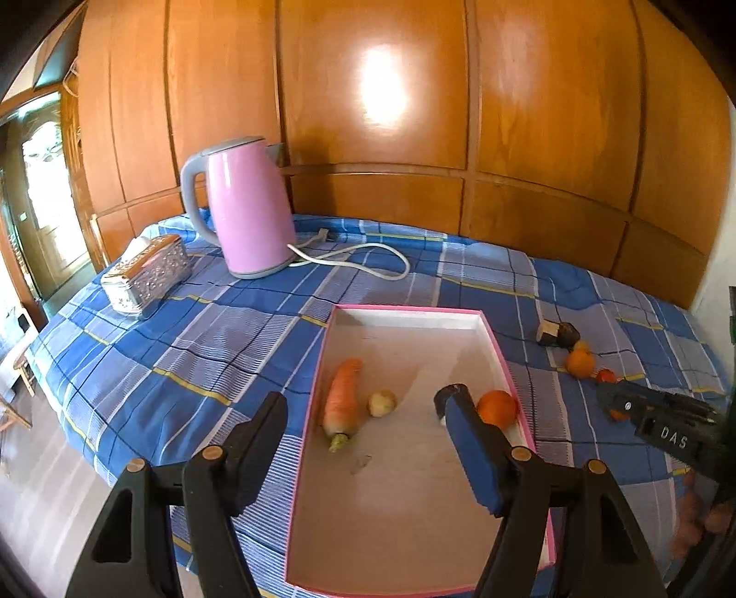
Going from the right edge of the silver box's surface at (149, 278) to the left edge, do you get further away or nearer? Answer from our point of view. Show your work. Normal (right, down, forward): (0.98, 0.05, -0.20)
Result: Nearer
